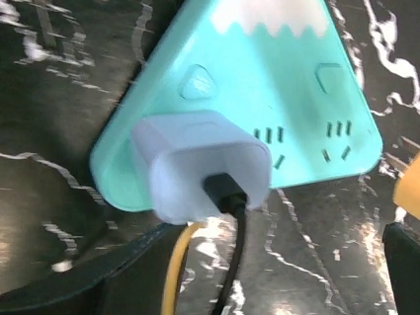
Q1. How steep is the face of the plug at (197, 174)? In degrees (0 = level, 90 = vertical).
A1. 2 degrees

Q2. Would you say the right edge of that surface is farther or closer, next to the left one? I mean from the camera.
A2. Farther

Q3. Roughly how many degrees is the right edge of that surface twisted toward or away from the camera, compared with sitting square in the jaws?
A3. 30 degrees away

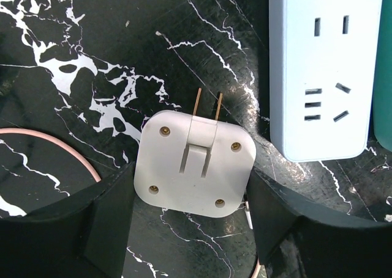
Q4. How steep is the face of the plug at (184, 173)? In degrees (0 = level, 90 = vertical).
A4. 2 degrees

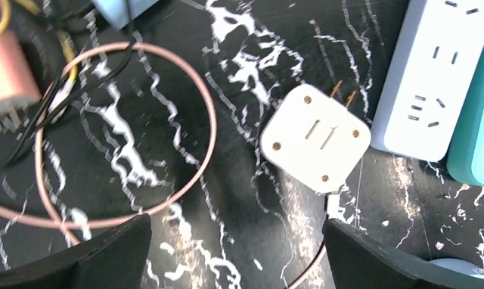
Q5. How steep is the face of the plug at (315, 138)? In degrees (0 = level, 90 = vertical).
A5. 1 degree

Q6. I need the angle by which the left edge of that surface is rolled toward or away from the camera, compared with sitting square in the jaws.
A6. 2 degrees toward

